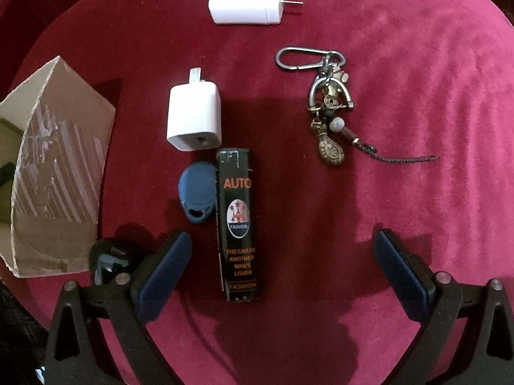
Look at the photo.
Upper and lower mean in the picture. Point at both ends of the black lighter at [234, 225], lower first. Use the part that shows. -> [240, 302] and [232, 148]
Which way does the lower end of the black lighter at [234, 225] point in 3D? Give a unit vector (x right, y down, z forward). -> (0.04, 1.00, -0.09)
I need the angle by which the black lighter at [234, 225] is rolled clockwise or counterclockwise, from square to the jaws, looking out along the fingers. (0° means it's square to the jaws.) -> Counterclockwise by 4 degrees
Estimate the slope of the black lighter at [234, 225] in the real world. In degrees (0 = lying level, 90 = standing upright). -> 0 degrees
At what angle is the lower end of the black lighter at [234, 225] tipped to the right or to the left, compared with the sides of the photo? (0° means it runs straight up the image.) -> To the right by 3 degrees
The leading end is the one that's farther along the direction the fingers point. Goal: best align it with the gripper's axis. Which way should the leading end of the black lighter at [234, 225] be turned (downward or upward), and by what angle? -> Turn it downward by 64 degrees
